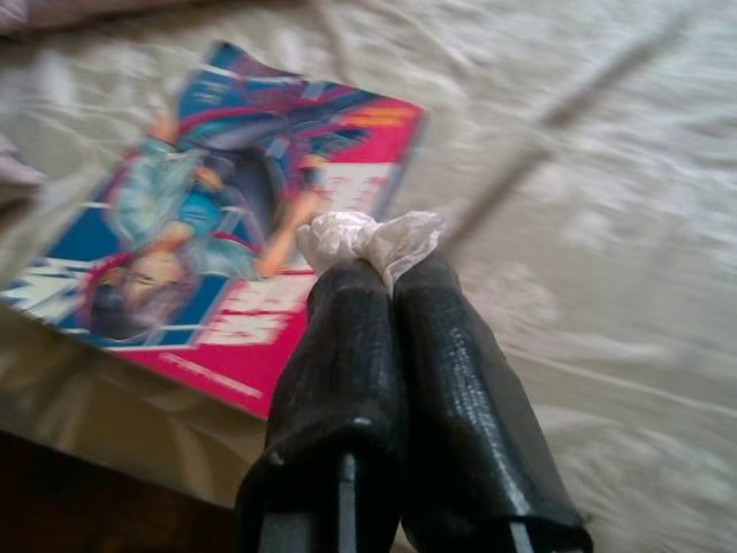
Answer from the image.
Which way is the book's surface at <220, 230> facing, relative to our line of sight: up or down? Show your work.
Normal (right, down, forward): [0.03, -0.48, -0.88]
Result: Up
